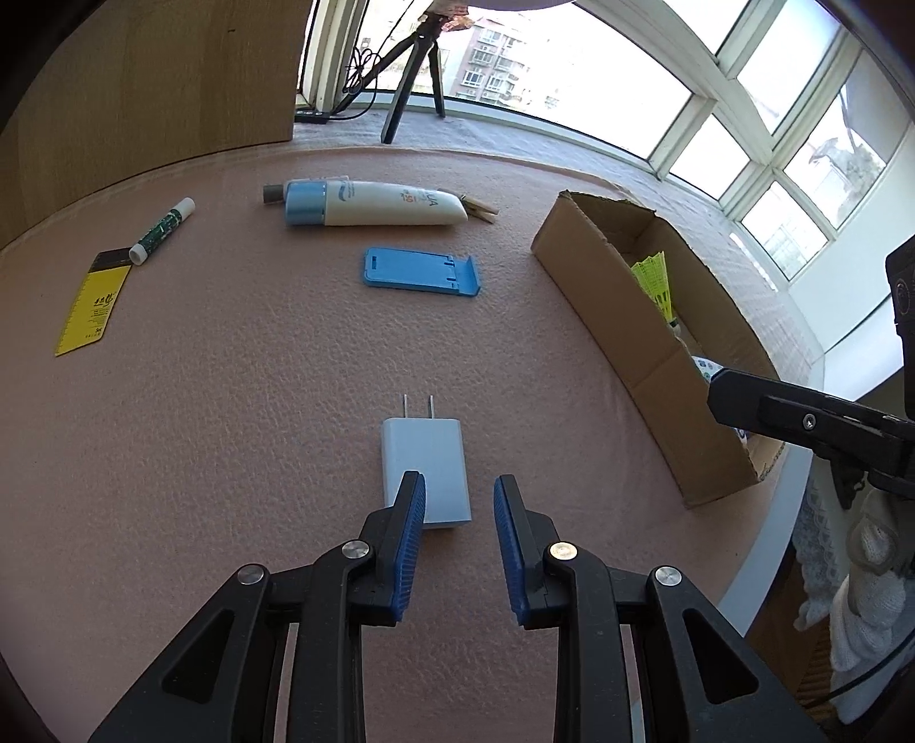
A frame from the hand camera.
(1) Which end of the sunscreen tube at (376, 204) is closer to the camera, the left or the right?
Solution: The left end
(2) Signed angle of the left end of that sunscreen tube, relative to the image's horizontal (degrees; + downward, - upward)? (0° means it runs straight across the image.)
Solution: -2
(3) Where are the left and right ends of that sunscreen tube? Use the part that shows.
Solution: (285, 204) and (468, 212)
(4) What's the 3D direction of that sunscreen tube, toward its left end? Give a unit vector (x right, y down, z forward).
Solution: (-0.90, 0.08, -0.43)
